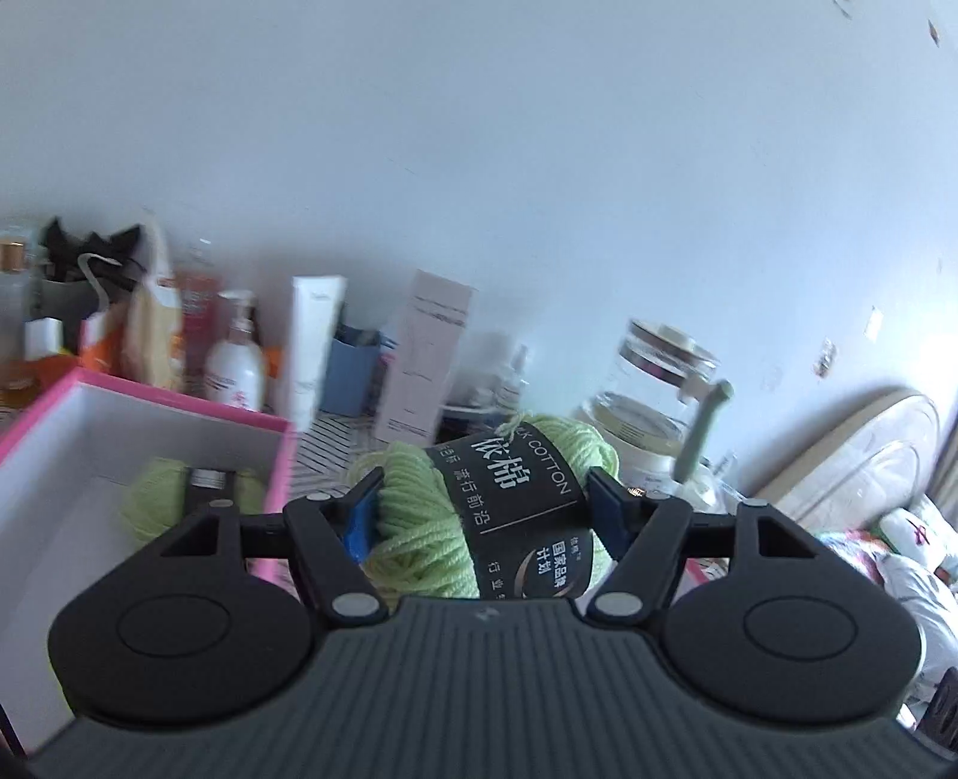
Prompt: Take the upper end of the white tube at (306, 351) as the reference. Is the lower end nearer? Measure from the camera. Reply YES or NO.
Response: NO

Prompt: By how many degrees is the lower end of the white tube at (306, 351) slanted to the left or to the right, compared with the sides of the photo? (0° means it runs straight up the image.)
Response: 11 degrees left.

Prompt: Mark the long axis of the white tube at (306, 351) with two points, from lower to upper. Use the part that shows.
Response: (292, 430) and (323, 272)

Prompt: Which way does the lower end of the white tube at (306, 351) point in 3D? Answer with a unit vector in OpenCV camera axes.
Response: (-0.29, 0.91, 0.30)

